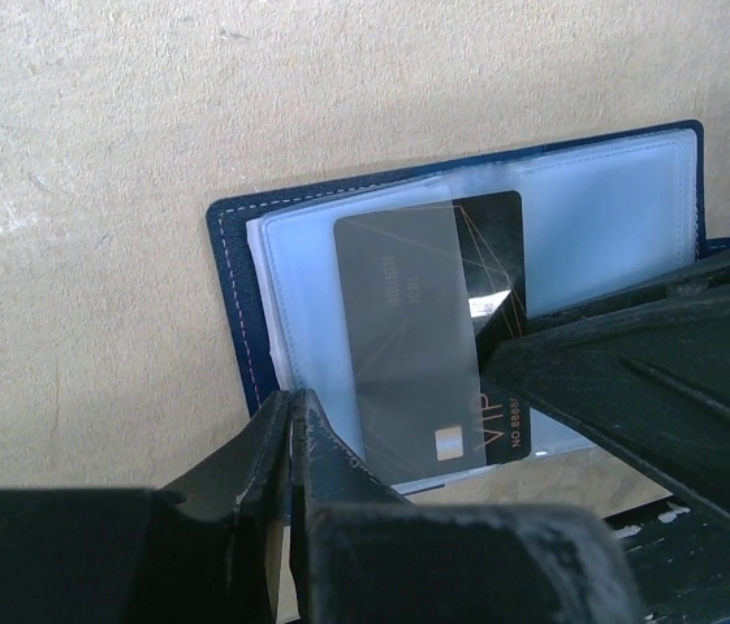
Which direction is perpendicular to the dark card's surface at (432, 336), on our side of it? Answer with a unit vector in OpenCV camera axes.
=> [0.21, 0.22, -0.95]
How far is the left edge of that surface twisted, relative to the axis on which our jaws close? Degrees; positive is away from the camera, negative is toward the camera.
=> -6
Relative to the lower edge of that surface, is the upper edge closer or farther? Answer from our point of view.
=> Closer.
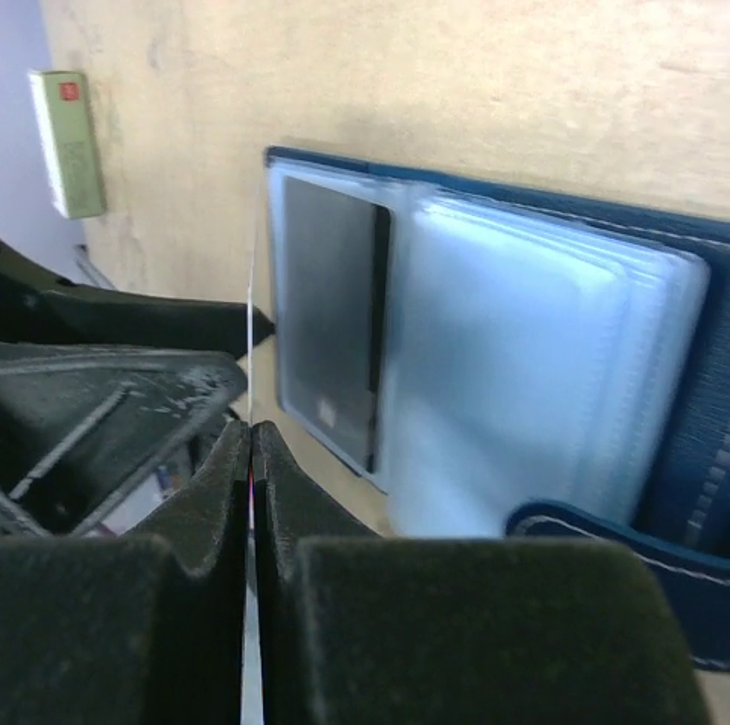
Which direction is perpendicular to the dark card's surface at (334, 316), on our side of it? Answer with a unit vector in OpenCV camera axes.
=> [-0.82, 0.24, -0.52]
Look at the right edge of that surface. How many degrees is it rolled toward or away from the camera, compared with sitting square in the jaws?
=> Toward the camera by 64 degrees.
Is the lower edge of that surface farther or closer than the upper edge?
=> Farther.
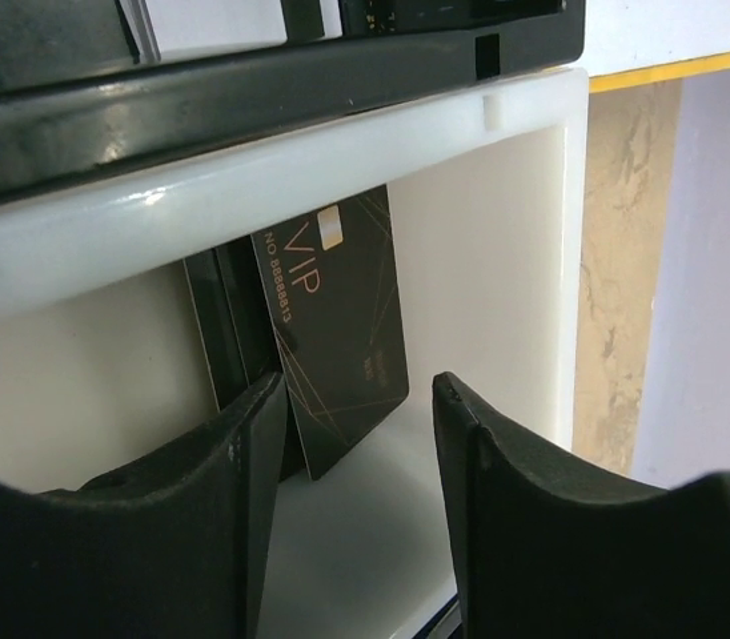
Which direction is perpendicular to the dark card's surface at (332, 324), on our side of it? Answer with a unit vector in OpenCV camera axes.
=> [0.69, 0.25, -0.68]
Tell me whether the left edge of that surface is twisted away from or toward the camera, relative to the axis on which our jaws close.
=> Toward the camera.
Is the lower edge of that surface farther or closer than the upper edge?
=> Farther.
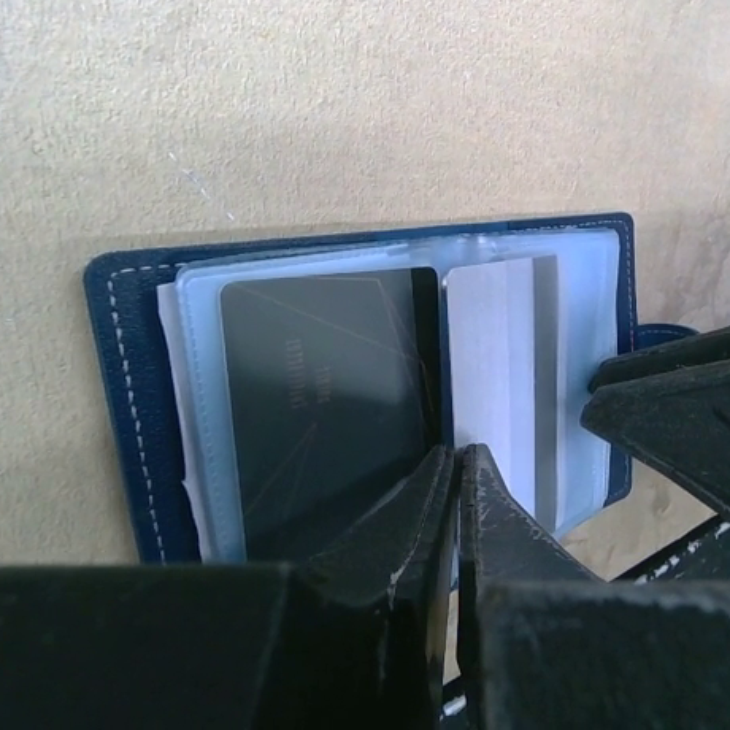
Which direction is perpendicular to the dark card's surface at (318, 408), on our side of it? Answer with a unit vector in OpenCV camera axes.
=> [0.53, 0.16, -0.83]
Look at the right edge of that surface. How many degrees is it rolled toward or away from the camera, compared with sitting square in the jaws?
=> Away from the camera by 43 degrees.
